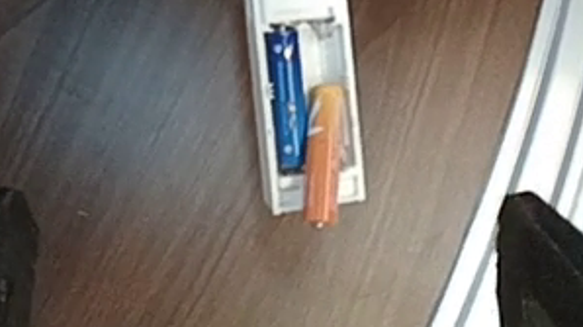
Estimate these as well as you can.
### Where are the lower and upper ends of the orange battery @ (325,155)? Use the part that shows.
(318,226) and (330,84)

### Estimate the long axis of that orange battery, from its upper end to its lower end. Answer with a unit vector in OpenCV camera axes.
[-0.09, 0.99, -0.13]

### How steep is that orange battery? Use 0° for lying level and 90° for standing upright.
2 degrees.

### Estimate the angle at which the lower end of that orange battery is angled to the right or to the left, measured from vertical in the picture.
To the left by 5 degrees.

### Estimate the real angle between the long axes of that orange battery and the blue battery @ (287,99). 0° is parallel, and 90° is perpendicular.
22 degrees.

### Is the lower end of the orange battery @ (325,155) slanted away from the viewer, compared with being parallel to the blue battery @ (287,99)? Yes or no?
No.

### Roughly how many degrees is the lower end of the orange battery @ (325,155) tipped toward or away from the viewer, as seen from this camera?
Toward the viewer by 9 degrees.

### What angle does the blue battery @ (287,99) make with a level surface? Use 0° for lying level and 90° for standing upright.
17 degrees.

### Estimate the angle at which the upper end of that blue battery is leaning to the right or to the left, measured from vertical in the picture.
To the left by 5 degrees.

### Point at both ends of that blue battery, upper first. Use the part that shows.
(281,28) and (294,171)

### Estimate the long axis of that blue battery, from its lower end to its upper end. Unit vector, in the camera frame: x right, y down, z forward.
[-0.08, -0.97, -0.21]

